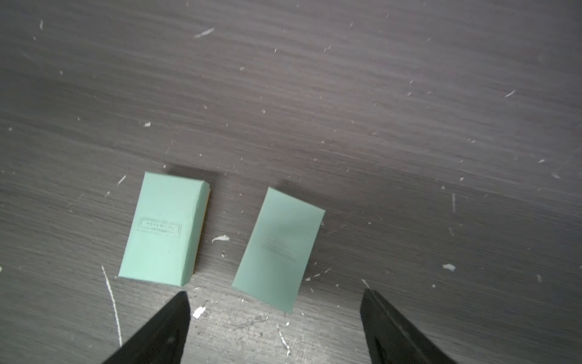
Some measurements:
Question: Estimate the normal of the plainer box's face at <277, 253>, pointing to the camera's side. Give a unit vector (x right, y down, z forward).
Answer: x=0.03, y=-0.21, z=-0.98

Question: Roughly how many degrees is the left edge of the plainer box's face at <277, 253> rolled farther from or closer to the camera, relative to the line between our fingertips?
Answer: 0°

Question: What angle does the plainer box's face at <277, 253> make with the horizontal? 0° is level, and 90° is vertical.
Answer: 0°

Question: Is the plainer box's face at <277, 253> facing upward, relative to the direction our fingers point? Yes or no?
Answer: yes

